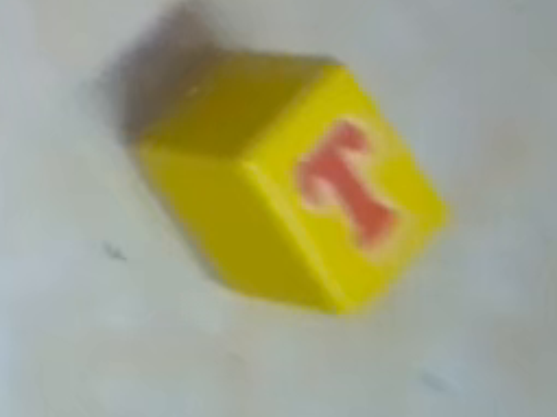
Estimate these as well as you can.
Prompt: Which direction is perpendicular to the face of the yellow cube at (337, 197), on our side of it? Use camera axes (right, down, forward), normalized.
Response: [0.77, 0.06, -0.63]

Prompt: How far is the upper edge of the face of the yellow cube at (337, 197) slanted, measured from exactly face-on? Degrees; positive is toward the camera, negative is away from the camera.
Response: 4

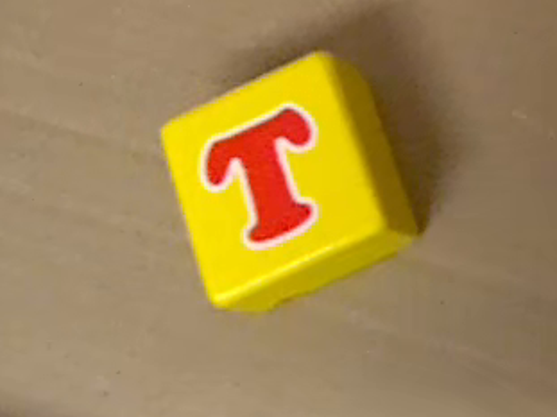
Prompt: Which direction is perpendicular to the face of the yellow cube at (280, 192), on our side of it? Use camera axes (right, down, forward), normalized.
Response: [-0.39, -0.13, -0.91]

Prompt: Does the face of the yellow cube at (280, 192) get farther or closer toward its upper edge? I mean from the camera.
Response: Farther.

